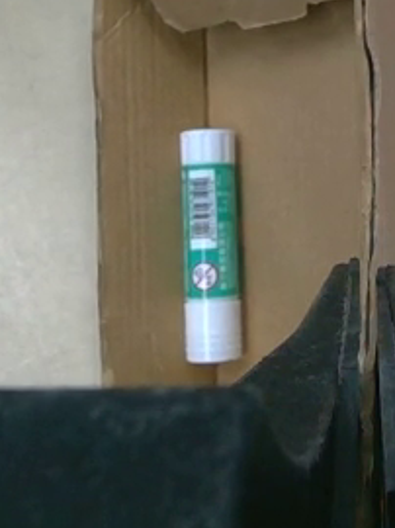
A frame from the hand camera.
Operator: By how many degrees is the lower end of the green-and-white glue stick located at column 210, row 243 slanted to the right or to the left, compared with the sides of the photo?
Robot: 3 degrees right
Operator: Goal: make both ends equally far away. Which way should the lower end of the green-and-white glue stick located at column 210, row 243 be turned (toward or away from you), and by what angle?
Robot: 0 degrees
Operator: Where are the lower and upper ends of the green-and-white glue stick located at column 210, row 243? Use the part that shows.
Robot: column 216, row 363 and column 204, row 128
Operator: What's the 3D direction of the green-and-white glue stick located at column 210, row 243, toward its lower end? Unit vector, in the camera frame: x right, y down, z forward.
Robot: [0.06, 1.00, 0.01]
